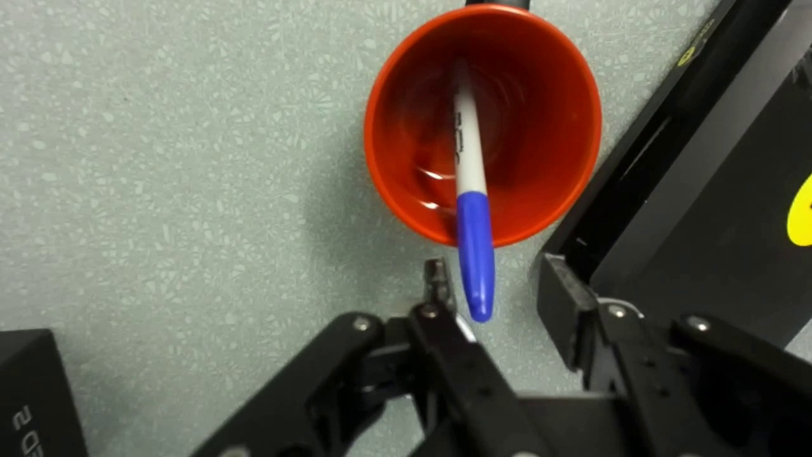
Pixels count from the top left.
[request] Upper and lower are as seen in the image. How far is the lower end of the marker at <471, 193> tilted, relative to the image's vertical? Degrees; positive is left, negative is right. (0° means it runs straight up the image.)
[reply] -5
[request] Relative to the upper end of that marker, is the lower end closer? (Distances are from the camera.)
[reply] yes
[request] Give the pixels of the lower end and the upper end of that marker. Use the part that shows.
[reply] <482, 322> and <461, 59>
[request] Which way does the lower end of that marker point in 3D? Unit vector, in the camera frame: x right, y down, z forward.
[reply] [-0.01, 0.86, -0.52]
